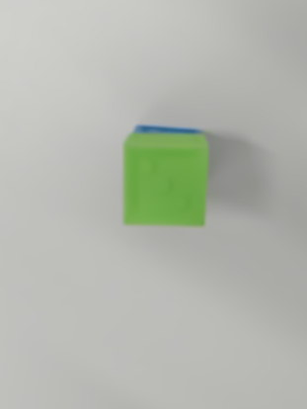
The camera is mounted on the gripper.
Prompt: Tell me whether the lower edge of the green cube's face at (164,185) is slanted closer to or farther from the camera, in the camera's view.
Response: Farther from the camera.

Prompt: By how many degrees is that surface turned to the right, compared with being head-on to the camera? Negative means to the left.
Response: 0

